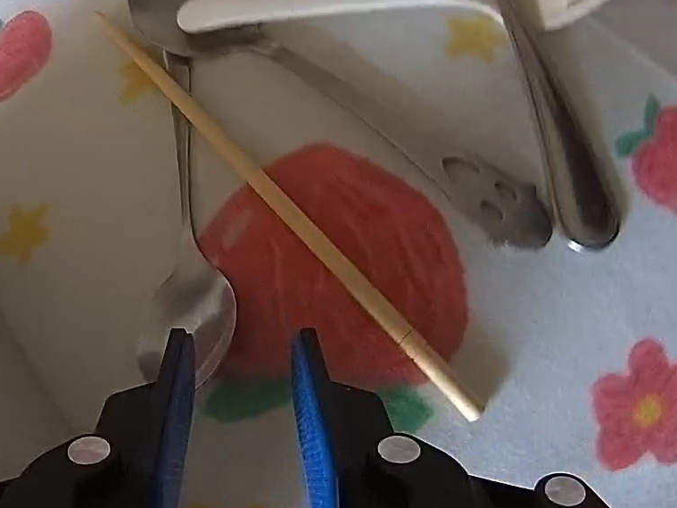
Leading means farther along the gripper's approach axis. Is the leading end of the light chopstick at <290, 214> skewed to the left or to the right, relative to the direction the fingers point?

Left.

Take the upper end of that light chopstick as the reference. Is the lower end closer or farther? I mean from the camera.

Closer.

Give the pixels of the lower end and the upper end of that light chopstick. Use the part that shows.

<479, 416> and <97, 15>

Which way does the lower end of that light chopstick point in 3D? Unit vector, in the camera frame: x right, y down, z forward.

[0.66, 0.69, -0.30]

